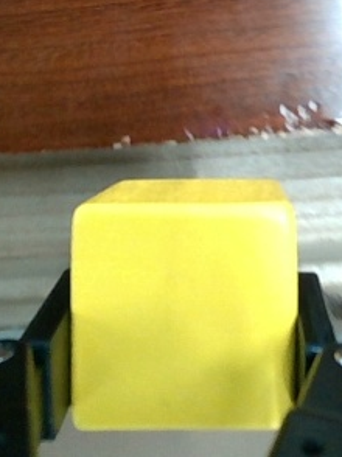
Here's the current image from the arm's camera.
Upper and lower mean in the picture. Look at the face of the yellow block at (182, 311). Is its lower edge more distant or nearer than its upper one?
More distant.

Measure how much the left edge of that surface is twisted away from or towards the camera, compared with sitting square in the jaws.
Away from the camera by 1 degree.

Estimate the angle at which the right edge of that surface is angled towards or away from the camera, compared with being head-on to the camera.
Towards the camera by 6 degrees.

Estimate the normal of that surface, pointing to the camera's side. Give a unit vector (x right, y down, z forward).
[-0.12, 0.15, -0.98]

